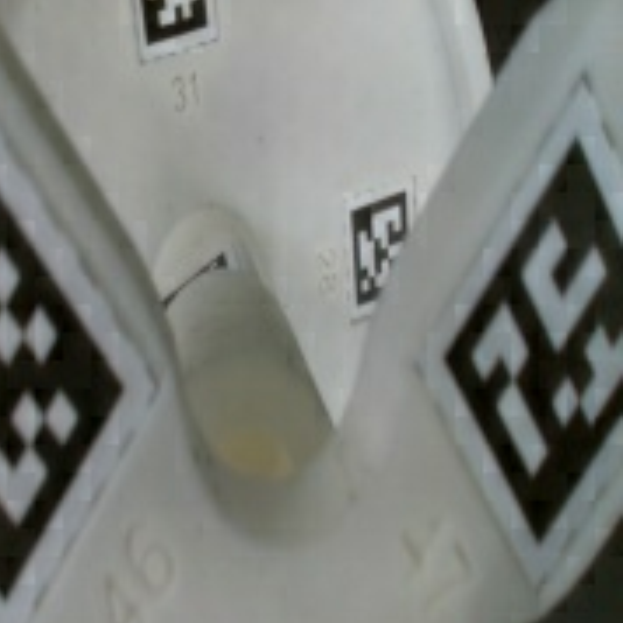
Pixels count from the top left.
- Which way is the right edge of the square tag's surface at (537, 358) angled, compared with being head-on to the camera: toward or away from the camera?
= away
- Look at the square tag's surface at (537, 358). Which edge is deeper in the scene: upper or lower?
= lower
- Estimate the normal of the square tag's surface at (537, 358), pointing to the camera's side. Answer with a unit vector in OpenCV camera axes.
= [0.18, 0.28, -0.94]
